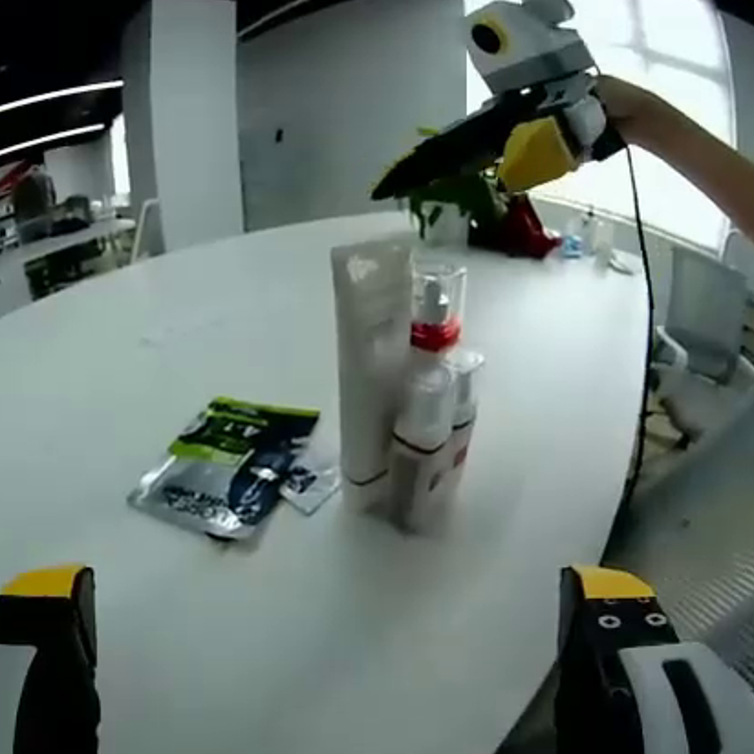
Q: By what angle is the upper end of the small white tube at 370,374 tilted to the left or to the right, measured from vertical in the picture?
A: right by 3 deg
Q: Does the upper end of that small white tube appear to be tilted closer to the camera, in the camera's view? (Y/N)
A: Y
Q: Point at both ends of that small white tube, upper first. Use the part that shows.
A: 374,239 and 362,509
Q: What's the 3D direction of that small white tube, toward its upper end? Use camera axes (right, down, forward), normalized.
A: [0.05, -0.89, -0.46]
